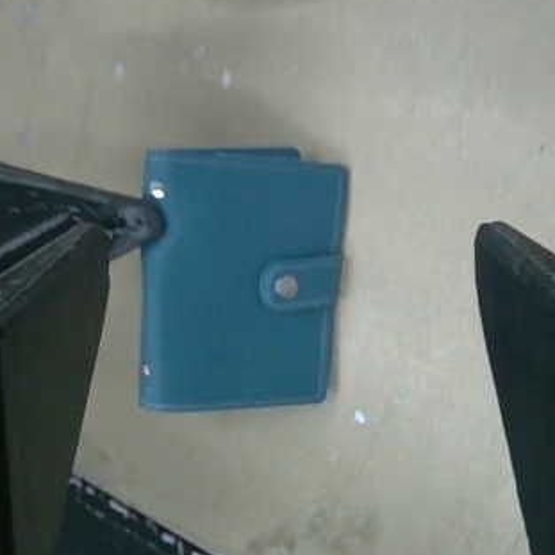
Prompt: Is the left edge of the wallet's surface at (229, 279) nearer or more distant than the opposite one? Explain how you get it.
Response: Normal (right, down, forward): x=0.32, y=0.22, z=-0.92
Result: Nearer.

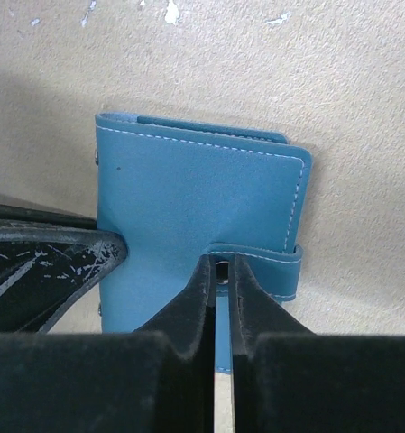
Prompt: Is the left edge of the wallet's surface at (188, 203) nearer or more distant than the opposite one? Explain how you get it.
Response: Normal (right, down, forward): x=-0.23, y=0.39, z=-0.89
Result: More distant.

